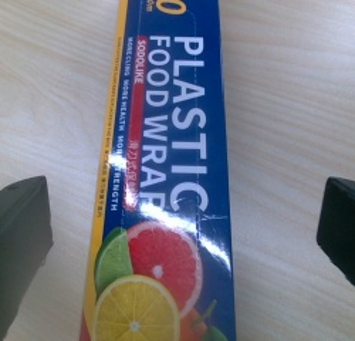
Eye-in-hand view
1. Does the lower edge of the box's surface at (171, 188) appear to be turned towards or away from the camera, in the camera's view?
Towards the camera.
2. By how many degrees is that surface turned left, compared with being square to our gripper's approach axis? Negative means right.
4
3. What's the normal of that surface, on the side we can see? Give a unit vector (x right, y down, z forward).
(0.01, -0.41, -0.91)
